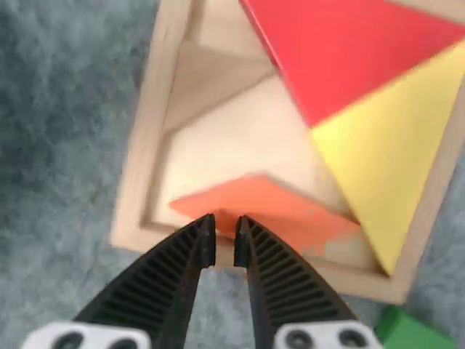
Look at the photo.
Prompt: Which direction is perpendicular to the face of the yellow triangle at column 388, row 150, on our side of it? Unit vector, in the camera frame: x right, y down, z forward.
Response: [0.04, 0.17, -0.98]

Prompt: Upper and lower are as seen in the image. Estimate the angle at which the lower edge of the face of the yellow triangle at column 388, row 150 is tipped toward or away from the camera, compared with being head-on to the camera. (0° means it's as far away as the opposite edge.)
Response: 7° away

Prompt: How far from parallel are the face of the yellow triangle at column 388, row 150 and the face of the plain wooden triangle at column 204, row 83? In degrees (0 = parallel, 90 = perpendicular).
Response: 3°

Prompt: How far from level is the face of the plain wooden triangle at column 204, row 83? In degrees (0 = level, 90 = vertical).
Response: 2°

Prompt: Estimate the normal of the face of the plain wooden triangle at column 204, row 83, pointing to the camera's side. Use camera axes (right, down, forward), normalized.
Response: [0.09, 0.16, -0.98]

